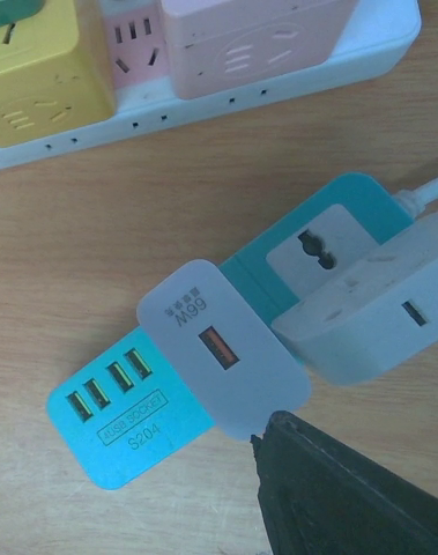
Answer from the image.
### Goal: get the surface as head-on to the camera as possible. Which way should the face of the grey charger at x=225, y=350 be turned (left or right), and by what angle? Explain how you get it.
Normal (right, down, forward): (0.03, -0.06, -1.00)
Result: turn it left by 2 deg

